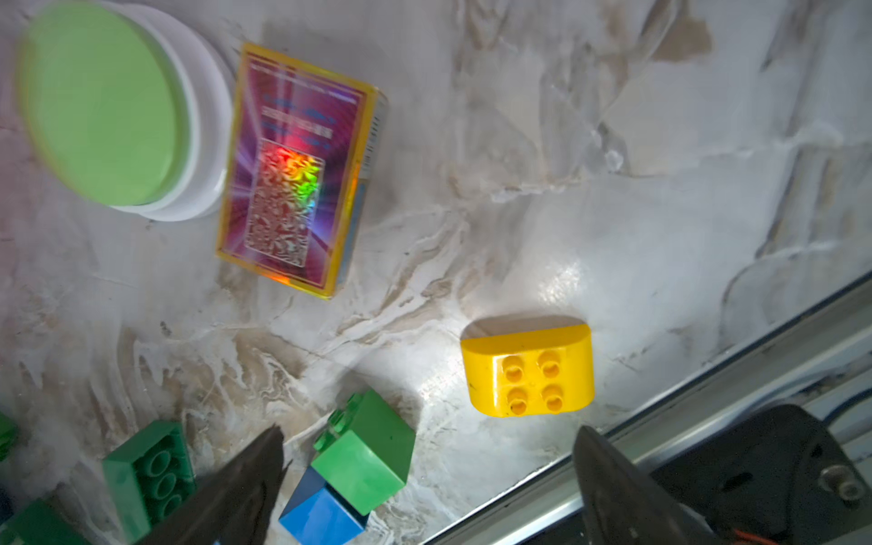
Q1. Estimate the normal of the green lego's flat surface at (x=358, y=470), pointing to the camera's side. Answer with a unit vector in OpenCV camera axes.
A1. x=-0.09, y=0.25, z=-0.96

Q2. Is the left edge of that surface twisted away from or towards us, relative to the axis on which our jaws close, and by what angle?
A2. Away from us by 7 degrees

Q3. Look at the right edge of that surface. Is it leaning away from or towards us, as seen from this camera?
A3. Towards us

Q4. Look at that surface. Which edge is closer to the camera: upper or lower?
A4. The upper edge

